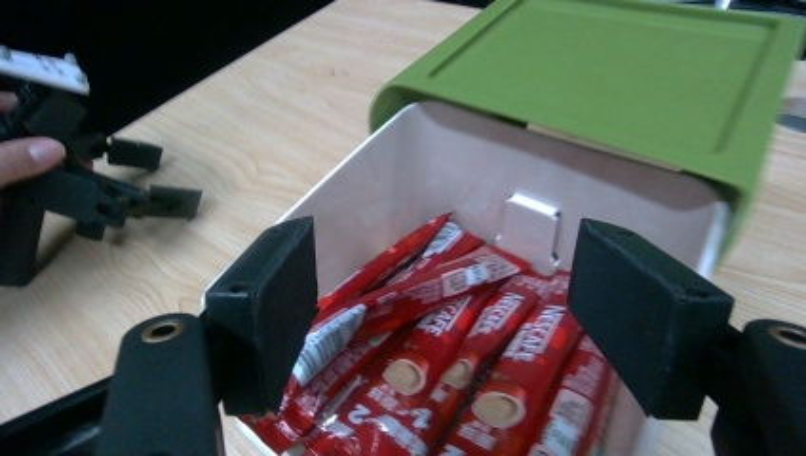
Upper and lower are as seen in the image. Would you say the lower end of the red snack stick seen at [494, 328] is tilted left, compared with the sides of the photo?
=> yes
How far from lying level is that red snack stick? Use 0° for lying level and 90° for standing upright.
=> 17 degrees
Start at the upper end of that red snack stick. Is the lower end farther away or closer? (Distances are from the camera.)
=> closer
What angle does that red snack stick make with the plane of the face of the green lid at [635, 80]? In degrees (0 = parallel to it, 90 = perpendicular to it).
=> 16 degrees
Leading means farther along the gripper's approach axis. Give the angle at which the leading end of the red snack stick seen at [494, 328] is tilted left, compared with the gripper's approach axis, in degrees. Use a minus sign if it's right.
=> -38
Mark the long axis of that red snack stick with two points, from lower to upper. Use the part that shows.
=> [450, 387] and [538, 270]
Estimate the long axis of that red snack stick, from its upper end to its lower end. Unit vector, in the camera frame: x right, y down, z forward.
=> [-0.60, 0.44, -0.67]
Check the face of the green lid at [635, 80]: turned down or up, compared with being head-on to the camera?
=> up
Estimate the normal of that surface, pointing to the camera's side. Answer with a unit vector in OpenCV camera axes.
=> [-0.12, -0.67, -0.73]
